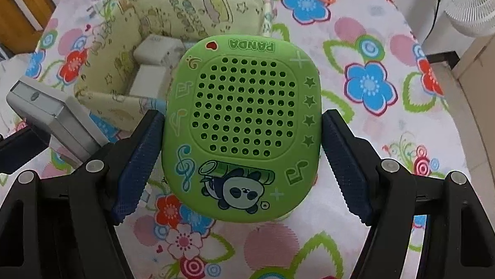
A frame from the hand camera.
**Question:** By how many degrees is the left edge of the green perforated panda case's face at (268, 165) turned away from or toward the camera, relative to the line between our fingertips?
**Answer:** 0°

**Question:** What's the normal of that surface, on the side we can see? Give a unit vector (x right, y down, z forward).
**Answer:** (0.01, -0.12, -0.99)

